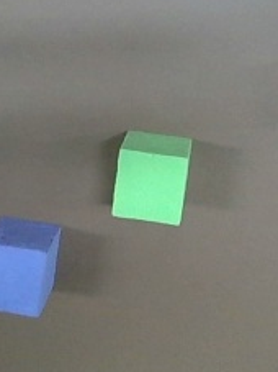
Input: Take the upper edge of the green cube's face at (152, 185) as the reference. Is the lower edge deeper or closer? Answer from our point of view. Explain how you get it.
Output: Normal (right, down, forward): x=-0.09, y=0.34, z=-0.94
Result: Deeper
